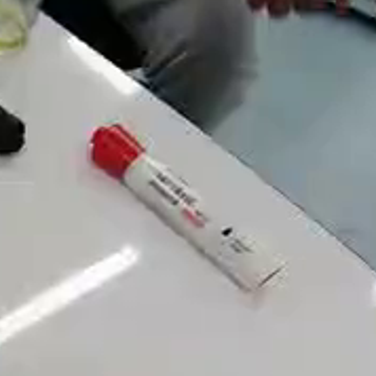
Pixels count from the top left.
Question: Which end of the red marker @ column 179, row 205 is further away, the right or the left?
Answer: the left end

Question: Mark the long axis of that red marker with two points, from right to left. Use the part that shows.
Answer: column 264, row 283 and column 95, row 131

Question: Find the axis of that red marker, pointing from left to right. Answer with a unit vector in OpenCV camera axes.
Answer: (0.70, 0.66, -0.26)

